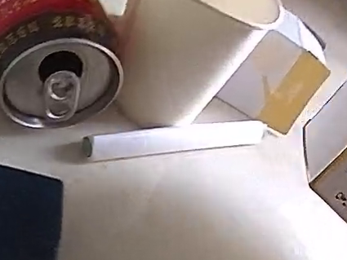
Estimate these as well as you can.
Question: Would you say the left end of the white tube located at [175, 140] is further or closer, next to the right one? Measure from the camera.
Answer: Closer.

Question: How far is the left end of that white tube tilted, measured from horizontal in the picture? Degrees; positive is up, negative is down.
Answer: -7

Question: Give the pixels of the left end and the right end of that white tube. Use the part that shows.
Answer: [80, 152] and [269, 131]

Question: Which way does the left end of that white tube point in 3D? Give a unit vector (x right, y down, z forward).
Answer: x=-0.76, y=0.10, z=-0.64

